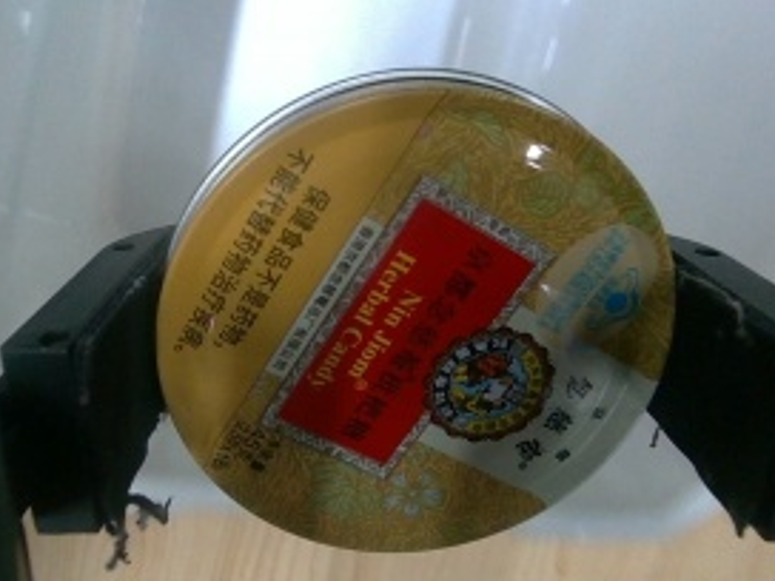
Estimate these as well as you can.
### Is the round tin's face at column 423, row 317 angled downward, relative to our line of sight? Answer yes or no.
yes

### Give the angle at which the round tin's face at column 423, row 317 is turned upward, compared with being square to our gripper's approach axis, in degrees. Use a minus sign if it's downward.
0

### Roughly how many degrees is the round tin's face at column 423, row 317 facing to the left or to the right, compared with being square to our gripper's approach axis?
right by 2°

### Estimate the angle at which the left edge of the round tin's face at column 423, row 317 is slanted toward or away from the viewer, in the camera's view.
toward by 10°

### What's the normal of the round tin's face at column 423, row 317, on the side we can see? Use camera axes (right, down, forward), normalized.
(0.11, 0.38, -0.92)

